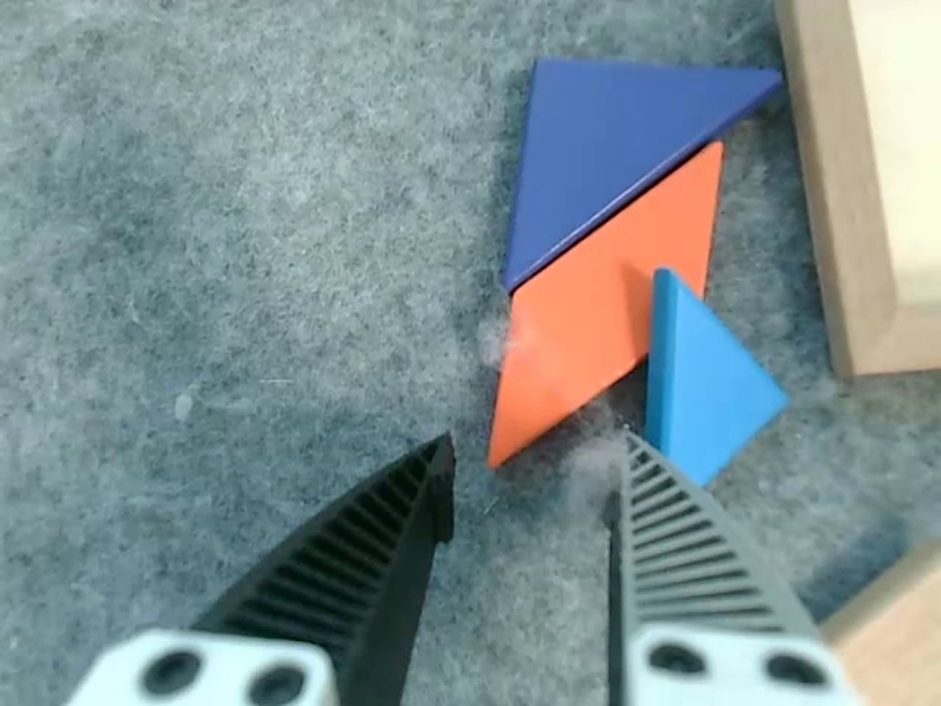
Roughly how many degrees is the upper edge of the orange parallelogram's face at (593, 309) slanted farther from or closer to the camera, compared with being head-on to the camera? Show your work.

Normal (right, down, forward): (-0.16, -0.07, -0.99)
Result: farther from the camera by 7°

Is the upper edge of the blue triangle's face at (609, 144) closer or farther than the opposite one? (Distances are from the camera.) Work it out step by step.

Normal (right, down, forward): (-0.19, -0.10, -0.98)
Result: farther

